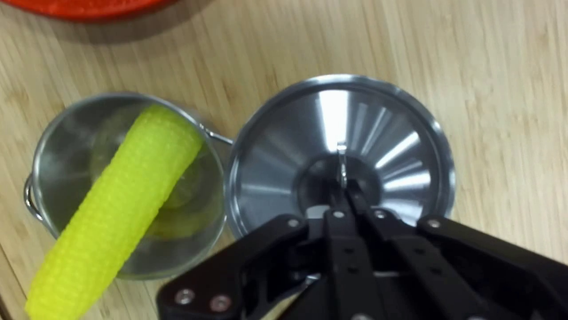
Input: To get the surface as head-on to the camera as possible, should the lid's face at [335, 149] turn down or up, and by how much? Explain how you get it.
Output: Normal (right, down, forward): (-0.05, 0.18, -0.98)
Result: turn it up by 8°
